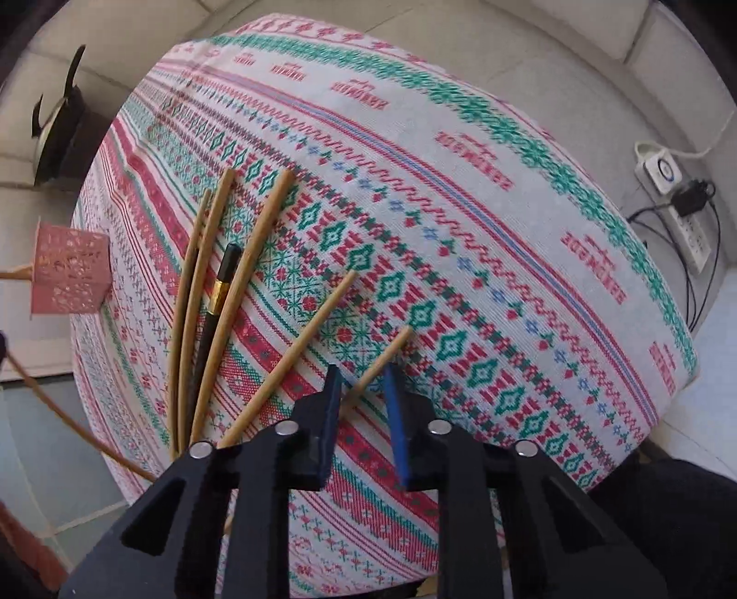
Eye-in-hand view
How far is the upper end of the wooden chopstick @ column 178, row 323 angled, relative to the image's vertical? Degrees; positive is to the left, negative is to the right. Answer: -7
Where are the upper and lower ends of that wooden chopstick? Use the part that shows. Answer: column 210, row 189 and column 174, row 459
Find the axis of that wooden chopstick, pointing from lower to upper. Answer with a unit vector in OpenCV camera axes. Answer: (0.27, -0.96, -0.05)
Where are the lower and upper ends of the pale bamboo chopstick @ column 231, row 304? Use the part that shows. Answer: column 194, row 444 and column 290, row 170
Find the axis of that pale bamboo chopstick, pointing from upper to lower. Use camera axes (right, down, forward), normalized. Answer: (-0.45, 0.88, 0.13)
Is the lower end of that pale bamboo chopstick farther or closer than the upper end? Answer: Farther.
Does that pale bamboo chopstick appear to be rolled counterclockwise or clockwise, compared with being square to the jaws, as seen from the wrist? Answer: CW.
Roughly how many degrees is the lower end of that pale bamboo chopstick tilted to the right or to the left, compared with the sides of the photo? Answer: 19 degrees left.
